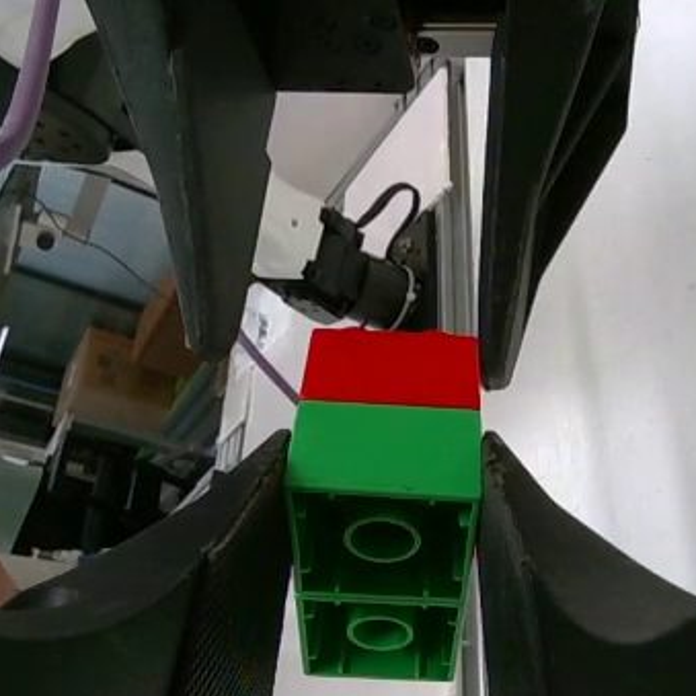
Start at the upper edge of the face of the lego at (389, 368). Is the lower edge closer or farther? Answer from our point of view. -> Closer.
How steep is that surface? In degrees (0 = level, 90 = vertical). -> 61 degrees.
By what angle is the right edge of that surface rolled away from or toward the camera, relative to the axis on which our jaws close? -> 3 degrees away.
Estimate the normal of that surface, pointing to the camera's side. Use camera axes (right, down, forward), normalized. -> [-0.01, -0.73, -0.69]
